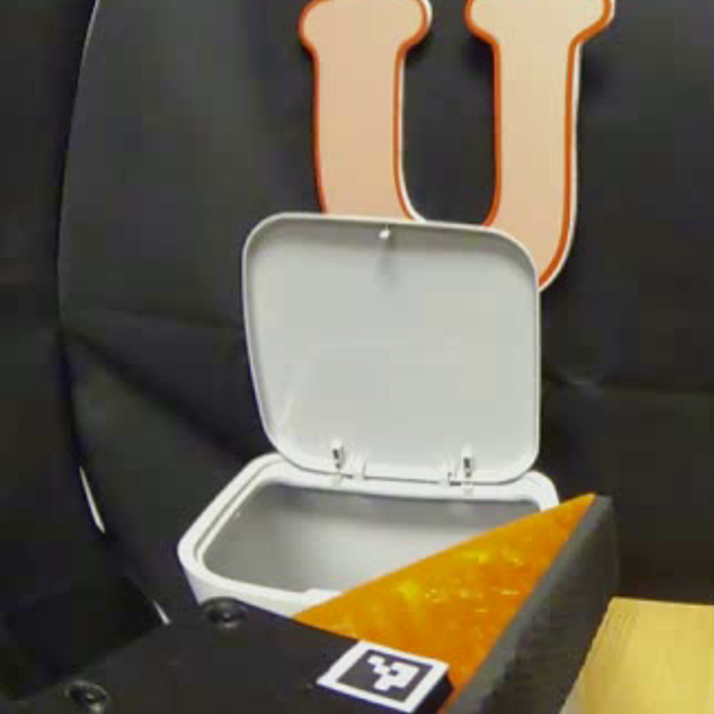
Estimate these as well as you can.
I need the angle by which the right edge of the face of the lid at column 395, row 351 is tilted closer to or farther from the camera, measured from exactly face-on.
closer by 7 deg
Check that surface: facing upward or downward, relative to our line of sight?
down
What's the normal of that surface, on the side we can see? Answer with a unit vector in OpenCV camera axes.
(-0.17, 0.34, -0.92)
